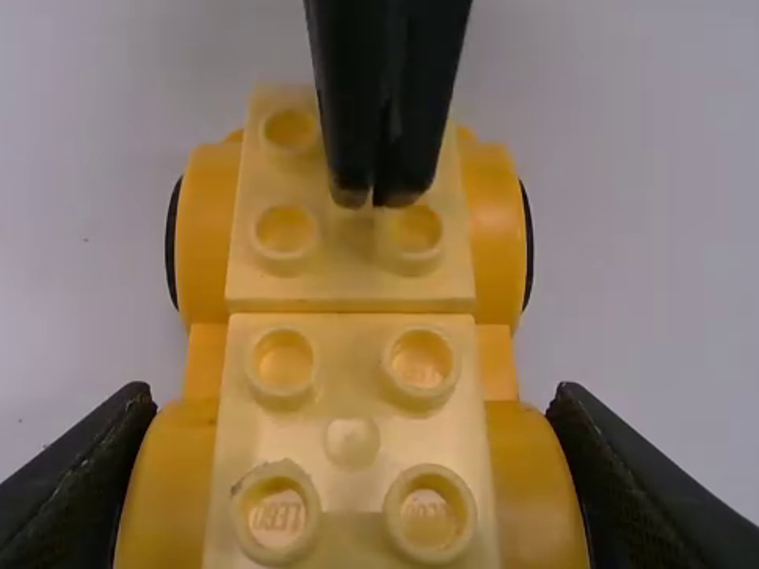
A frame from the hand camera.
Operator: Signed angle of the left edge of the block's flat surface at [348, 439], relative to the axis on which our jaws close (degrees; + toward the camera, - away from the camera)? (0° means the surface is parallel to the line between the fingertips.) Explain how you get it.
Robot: Normal (right, down, forward): x=0.05, y=-0.45, z=-0.89
Line between the fingertips: x=1.00, y=-0.01, z=0.06
Result: 0
